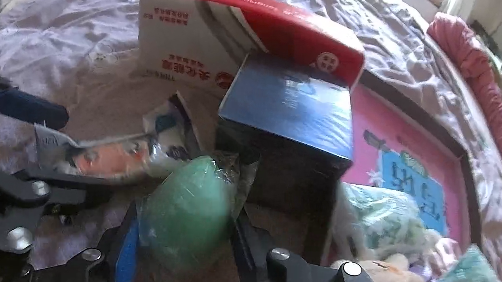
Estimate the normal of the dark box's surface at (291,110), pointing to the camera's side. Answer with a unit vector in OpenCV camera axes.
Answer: [0.20, -0.62, -0.76]
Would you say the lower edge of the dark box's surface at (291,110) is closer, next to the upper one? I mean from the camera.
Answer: Yes.
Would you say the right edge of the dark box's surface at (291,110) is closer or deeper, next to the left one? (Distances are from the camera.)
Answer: Deeper.
